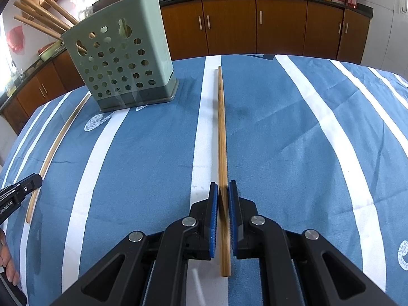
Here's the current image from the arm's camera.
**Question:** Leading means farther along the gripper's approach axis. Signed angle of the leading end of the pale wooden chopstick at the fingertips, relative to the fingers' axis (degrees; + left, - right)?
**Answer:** 2

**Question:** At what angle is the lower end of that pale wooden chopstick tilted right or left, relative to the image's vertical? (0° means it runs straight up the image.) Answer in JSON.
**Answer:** {"direction": "right", "degrees": 2}

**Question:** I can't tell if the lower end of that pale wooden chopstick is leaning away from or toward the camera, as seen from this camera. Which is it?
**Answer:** Toward

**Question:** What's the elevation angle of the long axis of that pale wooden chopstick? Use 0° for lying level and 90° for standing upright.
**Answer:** 2 degrees

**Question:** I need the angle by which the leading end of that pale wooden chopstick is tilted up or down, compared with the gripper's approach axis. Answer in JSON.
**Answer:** {"direction": "up", "degrees": 33}

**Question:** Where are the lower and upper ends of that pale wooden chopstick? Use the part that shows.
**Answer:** (225,276) and (220,66)

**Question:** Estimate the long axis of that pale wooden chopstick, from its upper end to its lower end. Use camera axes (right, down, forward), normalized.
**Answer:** (-0.05, 0.78, -0.63)

